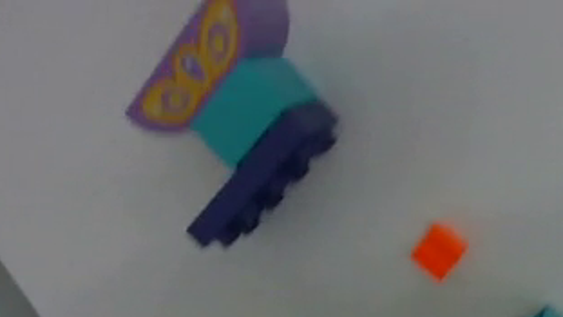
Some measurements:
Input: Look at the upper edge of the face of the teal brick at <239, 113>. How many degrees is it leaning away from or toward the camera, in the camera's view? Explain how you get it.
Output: Normal (right, down, forward): x=-0.39, y=0.15, z=-0.91
Result: 7° toward the camera
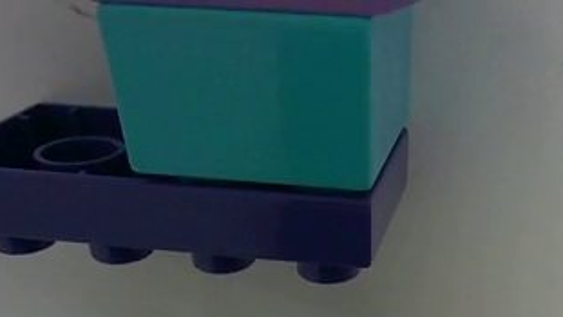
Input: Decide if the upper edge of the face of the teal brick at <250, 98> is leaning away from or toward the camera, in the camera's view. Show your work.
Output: Normal (right, down, forward): x=-0.27, y=0.31, z=-0.91
Result: toward the camera
